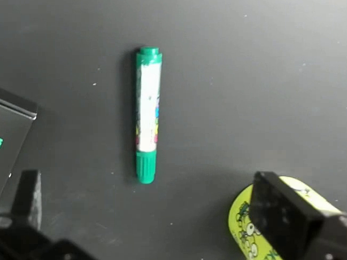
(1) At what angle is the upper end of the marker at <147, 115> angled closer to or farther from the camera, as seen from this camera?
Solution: 21 degrees closer
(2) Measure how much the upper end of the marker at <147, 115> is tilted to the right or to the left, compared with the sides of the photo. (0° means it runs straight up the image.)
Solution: 2 degrees right
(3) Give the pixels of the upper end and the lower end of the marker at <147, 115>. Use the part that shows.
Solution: <150, 46> and <144, 183>
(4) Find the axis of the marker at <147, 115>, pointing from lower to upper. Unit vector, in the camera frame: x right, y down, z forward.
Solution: [0.06, -0.92, -0.38]
